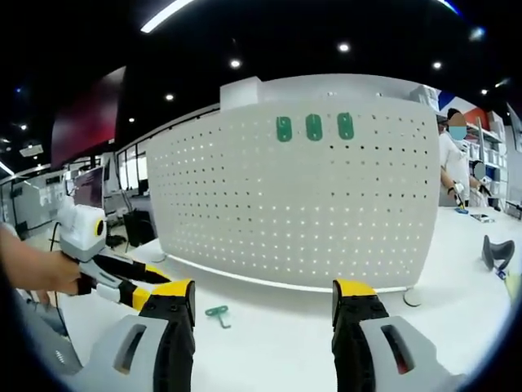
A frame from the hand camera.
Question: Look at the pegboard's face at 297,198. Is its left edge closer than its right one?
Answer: No.

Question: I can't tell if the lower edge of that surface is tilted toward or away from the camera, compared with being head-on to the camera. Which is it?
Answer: Away.

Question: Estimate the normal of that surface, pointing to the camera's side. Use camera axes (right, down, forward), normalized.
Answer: [-0.37, 0.19, -0.91]

